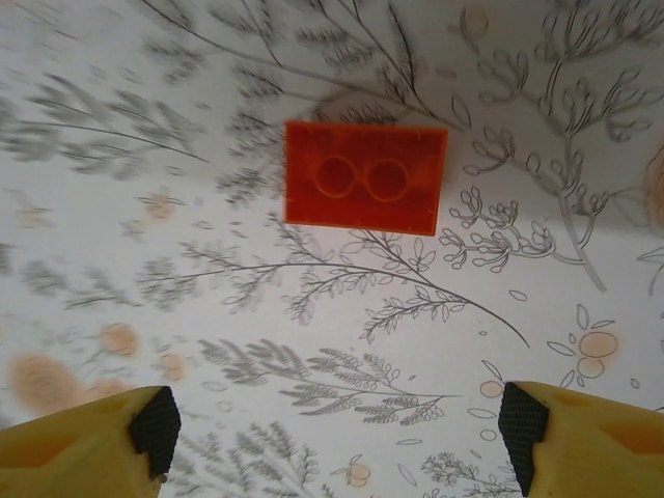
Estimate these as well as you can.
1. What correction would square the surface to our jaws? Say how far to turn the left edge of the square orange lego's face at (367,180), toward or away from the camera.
Turn it toward the camera by 9 degrees
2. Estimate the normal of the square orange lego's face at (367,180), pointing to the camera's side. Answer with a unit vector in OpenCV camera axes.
[-0.16, 0.29, -0.94]
